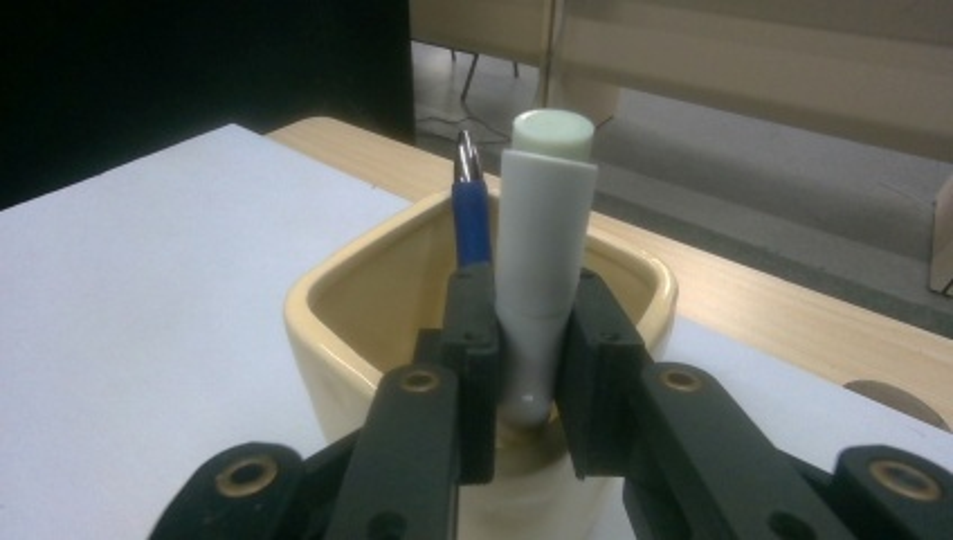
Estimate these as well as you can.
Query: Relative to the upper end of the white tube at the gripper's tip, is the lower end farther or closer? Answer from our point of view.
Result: Farther
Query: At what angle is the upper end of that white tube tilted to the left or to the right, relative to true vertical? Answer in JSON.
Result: {"direction": "left", "degrees": 1}
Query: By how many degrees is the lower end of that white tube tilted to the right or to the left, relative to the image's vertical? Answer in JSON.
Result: {"direction": "left", "degrees": 6}
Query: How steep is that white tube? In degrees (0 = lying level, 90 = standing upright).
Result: 76°
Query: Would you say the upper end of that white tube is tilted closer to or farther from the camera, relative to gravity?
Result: Farther
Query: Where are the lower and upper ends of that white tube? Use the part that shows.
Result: <522, 429> and <554, 110>
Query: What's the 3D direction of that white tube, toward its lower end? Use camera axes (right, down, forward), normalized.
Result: (-0.03, 0.89, 0.45)
